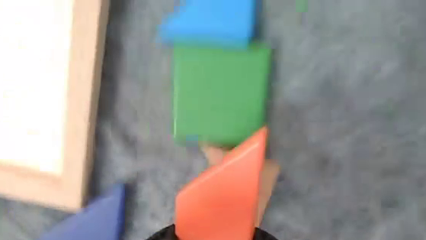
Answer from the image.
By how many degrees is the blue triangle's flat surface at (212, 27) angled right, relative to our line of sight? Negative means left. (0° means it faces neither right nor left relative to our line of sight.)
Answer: -3
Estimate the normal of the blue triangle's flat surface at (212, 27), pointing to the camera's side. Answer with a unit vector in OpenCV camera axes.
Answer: [-0.05, 0.23, -0.97]
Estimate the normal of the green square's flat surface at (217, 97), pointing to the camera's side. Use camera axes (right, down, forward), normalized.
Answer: [-0.06, 0.26, -0.96]
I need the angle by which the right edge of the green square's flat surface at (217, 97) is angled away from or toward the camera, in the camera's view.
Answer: 3° toward
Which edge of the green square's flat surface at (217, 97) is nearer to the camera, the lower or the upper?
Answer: upper
